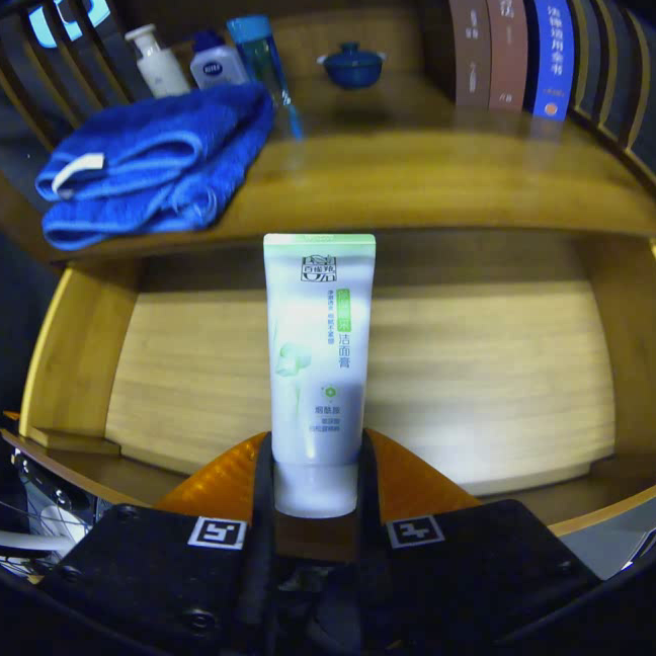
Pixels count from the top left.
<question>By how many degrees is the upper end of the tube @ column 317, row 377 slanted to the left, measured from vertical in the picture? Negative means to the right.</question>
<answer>0</answer>
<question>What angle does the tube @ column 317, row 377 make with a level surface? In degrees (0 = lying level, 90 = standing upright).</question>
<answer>21°</answer>
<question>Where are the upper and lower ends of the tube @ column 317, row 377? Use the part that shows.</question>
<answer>column 318, row 233 and column 317, row 519</answer>
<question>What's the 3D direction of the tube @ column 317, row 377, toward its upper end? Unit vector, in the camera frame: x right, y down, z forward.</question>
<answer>[0.00, -1.00, -0.03]</answer>
